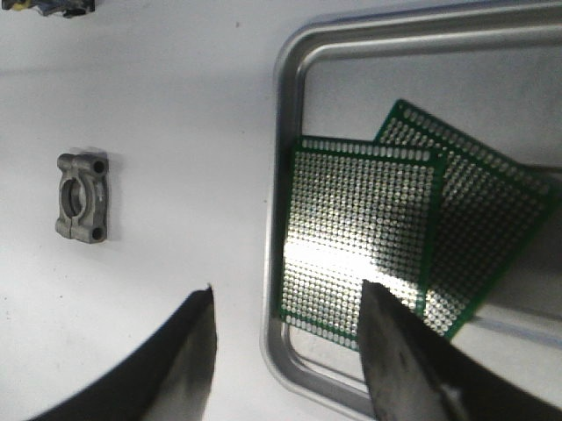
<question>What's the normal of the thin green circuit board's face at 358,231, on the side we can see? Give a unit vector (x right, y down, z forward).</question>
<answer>(-0.60, 0.09, -0.79)</answer>
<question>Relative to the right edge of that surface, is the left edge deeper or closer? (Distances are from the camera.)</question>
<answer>deeper</answer>
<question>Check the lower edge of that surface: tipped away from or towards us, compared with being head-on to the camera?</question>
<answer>away</answer>
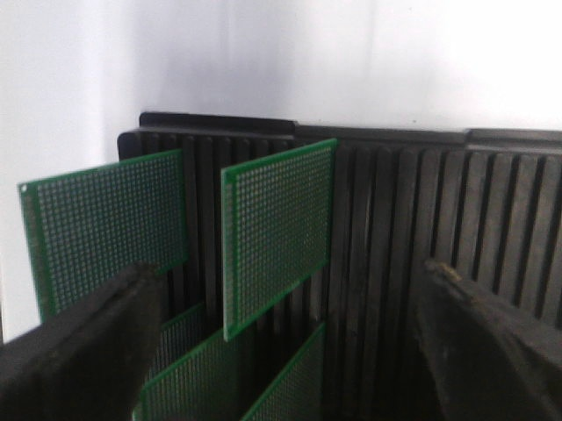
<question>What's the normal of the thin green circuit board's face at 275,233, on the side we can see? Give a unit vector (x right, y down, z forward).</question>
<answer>(0.84, 0.17, -0.52)</answer>
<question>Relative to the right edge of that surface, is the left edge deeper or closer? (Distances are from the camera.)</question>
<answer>closer</answer>
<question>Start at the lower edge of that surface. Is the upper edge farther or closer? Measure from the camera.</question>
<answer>closer</answer>
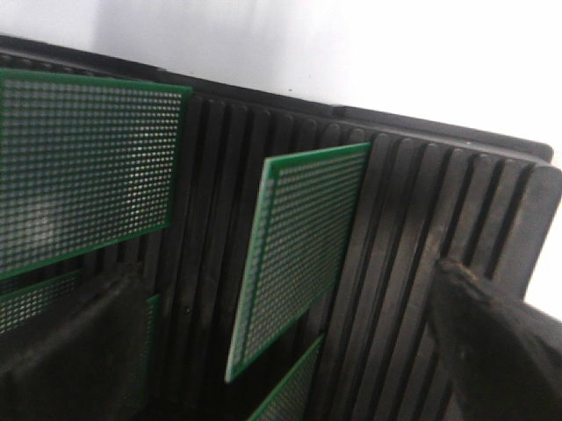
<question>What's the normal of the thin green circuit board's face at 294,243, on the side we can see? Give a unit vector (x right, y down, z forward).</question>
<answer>(0.87, 0.29, -0.41)</answer>
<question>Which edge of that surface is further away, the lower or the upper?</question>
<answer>lower</answer>
